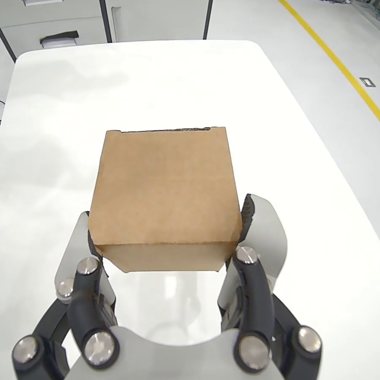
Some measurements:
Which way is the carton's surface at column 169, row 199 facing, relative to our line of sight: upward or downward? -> Up
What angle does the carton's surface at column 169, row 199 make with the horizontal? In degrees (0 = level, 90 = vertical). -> 6 degrees
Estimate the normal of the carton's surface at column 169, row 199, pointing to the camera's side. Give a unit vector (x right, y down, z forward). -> [0.00, -0.53, -0.85]
